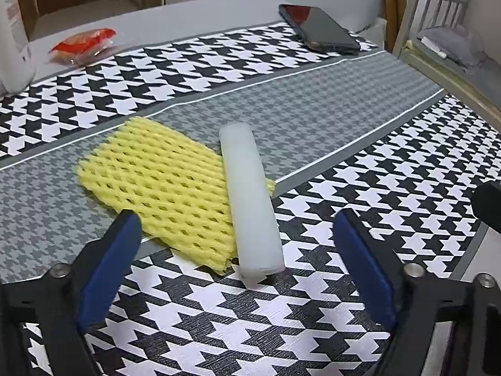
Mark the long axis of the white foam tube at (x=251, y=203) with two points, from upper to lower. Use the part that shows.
(x=236, y=121) and (x=266, y=285)
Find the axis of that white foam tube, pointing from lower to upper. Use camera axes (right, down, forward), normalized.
(-0.16, -0.82, 0.55)
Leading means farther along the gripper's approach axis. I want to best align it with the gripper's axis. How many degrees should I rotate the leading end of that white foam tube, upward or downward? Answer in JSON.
{"turn": "down", "degrees": 29}
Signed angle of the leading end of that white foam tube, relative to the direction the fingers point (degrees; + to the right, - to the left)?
-8
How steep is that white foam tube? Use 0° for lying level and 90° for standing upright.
2 deg
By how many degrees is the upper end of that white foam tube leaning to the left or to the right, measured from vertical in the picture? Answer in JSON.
{"direction": "left", "degrees": 10}
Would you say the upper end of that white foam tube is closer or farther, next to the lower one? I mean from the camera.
Farther
